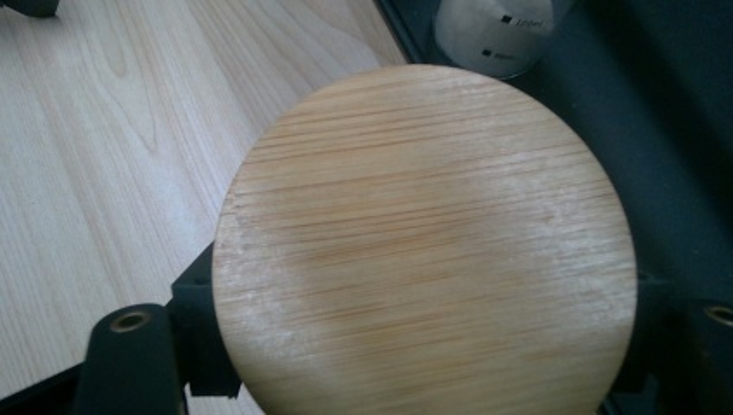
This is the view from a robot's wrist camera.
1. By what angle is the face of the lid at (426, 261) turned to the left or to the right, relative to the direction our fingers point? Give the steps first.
Normal (right, down, forward): x=0.02, y=-0.13, z=-0.99
Fingers: x=-0.01, y=-0.31, z=0.95
Result: Right by 1 degree
